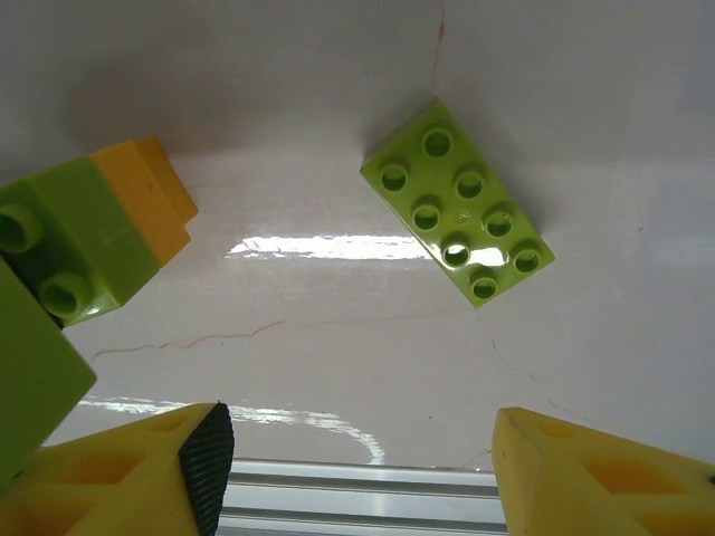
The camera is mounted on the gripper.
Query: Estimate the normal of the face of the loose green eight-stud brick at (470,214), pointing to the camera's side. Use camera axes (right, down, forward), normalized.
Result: [-0.07, 0.41, -0.91]
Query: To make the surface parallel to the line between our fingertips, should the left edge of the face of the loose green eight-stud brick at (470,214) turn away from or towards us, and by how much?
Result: Turn it towards us by 4 deg
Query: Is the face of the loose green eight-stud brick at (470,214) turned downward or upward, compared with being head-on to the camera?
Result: Down
